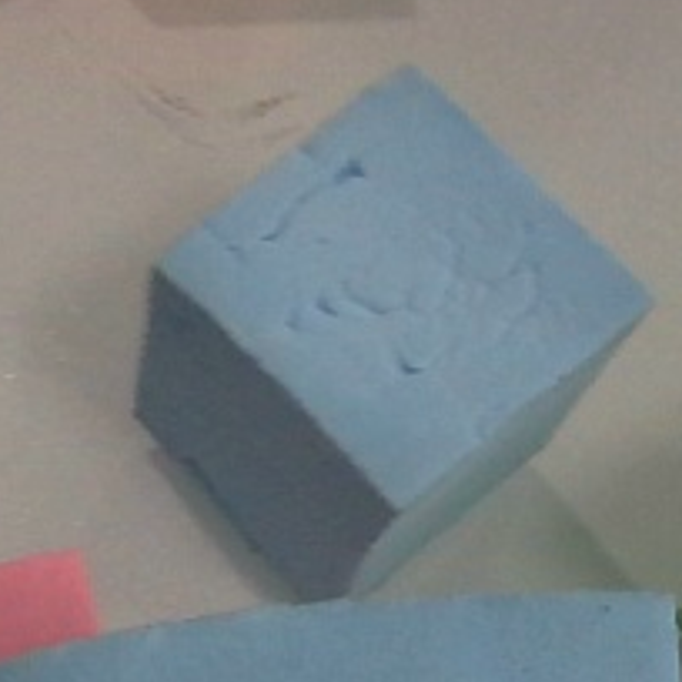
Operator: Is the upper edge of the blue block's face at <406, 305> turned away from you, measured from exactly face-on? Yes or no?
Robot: yes
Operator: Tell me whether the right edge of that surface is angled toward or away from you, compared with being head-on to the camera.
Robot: away
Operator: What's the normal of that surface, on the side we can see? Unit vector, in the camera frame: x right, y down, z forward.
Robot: (0.17, -0.50, -0.85)
